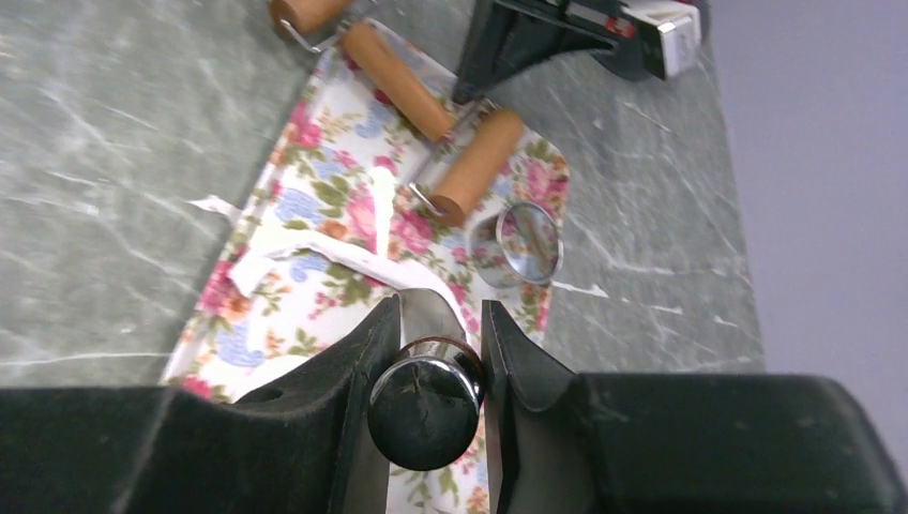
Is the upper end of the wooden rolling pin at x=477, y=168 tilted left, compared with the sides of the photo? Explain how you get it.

Ends: upper x=515, y=112; lower x=441, y=221
Result: No

